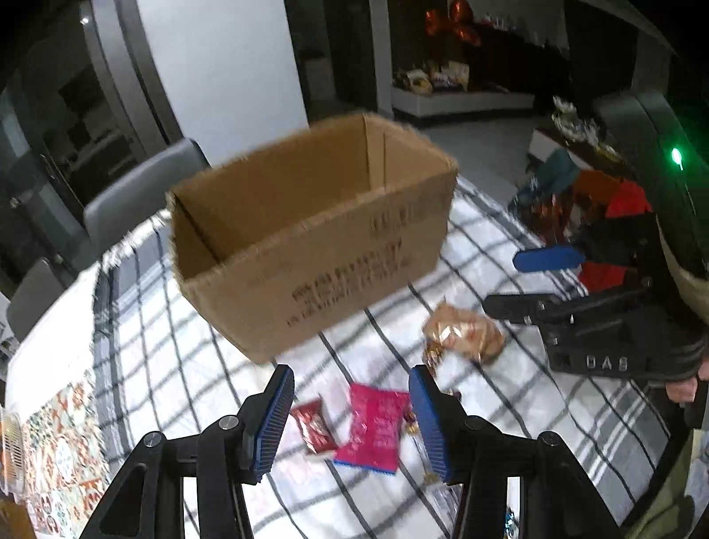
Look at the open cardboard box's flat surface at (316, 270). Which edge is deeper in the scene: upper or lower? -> lower
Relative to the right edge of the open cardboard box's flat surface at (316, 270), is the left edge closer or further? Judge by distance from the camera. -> closer
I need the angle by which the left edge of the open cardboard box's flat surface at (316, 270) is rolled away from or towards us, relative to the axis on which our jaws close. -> towards by 29°
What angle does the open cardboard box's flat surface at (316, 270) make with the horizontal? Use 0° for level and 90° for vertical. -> 88°
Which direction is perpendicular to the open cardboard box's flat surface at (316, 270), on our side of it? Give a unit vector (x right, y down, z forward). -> x=0.50, y=0.67, z=-0.54
